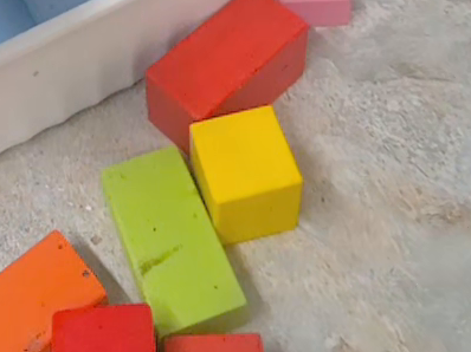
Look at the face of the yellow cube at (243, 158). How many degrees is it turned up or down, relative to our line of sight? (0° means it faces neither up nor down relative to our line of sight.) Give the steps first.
Normal (right, down, forward): (0.02, -0.49, -0.87)
Result: Up by 30°
